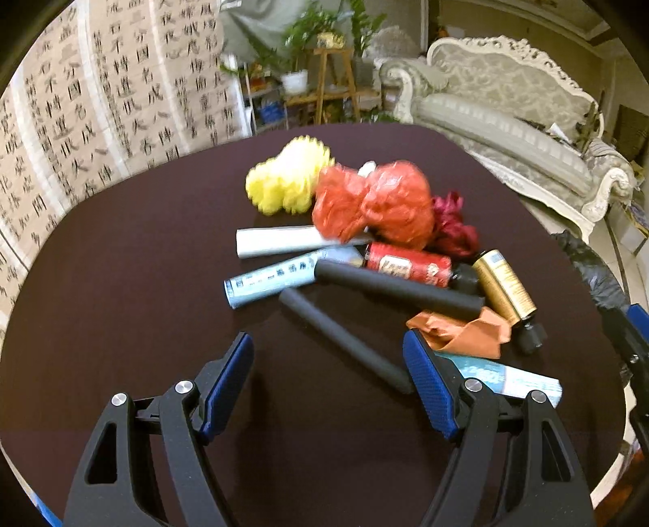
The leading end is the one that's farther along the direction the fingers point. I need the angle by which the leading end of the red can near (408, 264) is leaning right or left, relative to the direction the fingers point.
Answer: 74° left
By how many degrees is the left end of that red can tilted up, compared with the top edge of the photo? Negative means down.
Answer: 14
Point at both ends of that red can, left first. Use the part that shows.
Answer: (365, 253) and (451, 275)
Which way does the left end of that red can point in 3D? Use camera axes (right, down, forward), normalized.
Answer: [-0.94, -0.23, 0.23]
